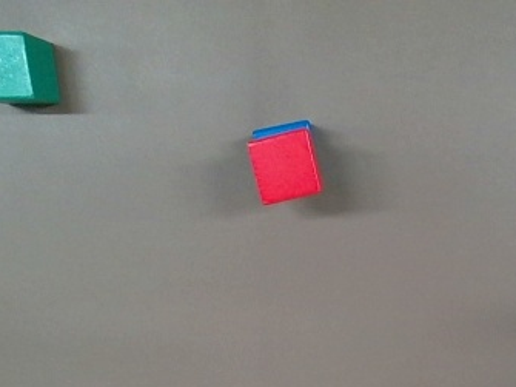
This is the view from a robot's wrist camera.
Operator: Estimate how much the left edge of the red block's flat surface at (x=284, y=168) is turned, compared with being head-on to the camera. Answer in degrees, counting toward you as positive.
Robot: -9
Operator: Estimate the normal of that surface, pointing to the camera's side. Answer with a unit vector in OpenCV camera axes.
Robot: [-0.19, 0.11, -0.98]
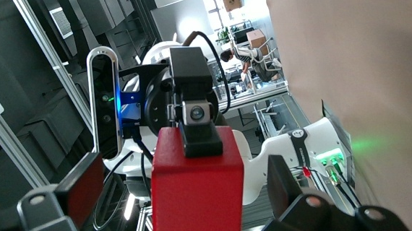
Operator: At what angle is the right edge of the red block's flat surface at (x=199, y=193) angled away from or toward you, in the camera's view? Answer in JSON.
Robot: {"direction": "away", "degrees": 3}
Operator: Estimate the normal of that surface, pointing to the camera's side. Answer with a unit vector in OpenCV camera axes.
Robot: [0.07, 0.33, -0.94]
